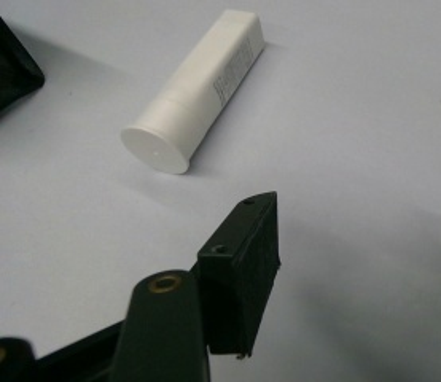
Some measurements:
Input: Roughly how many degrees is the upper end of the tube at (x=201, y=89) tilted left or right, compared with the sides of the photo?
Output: 36° right
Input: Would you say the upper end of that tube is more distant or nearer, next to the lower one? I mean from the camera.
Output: more distant
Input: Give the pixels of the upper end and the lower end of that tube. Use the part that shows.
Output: (x=255, y=13) and (x=147, y=164)
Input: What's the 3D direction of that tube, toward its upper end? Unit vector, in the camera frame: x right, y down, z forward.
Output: x=0.41, y=-0.81, z=0.42
